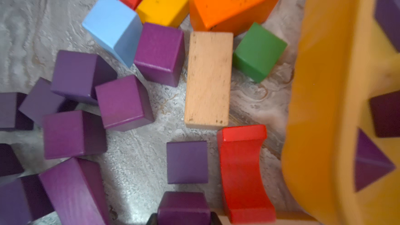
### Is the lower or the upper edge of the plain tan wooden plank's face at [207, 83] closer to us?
the lower edge

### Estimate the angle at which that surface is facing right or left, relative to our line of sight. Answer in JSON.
{"direction": "right", "degrees": 5}

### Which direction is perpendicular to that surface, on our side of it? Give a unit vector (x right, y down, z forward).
x=0.04, y=-0.20, z=-0.98

